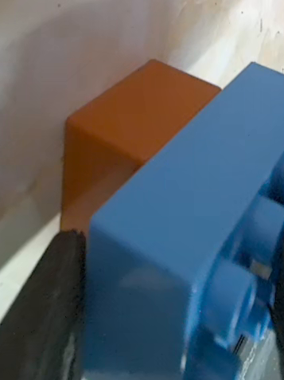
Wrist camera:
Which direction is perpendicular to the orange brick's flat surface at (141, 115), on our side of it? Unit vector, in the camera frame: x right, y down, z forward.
(0.09, -0.71, -0.70)
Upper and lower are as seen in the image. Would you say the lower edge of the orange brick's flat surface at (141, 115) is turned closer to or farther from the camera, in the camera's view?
closer to the camera
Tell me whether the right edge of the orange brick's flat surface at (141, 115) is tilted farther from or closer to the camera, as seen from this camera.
farther from the camera
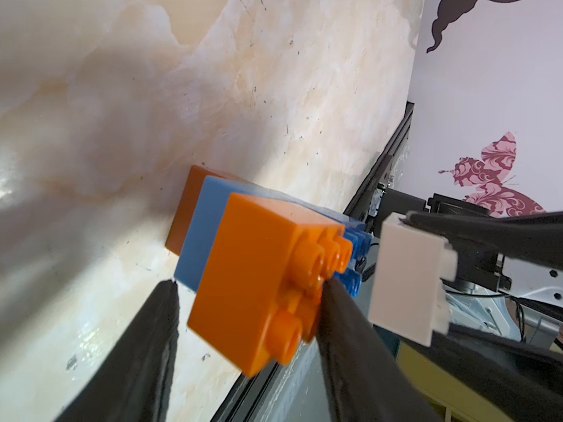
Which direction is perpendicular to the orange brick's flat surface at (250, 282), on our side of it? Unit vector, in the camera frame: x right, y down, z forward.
(-0.28, -0.02, -0.96)
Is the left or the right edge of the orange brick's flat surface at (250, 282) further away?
the left edge
